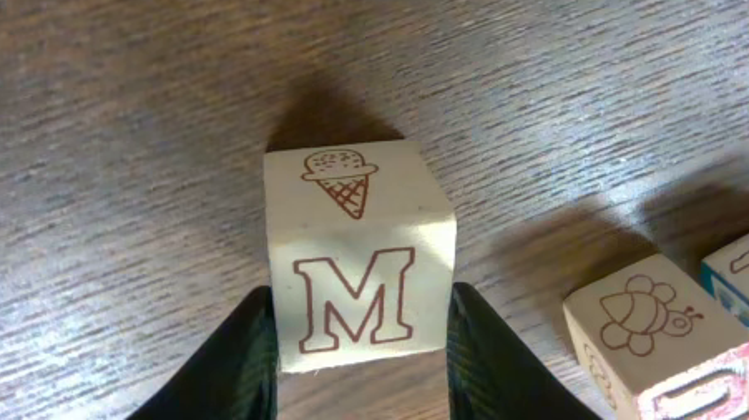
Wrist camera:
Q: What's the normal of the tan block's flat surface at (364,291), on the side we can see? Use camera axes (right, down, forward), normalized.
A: [0.18, 0.45, -0.88]
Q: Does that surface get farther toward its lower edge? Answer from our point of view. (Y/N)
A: Y
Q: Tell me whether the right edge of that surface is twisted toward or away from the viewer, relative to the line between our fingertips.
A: away
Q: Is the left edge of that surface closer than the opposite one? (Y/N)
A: Y
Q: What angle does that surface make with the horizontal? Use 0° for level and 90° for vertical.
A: 5 degrees
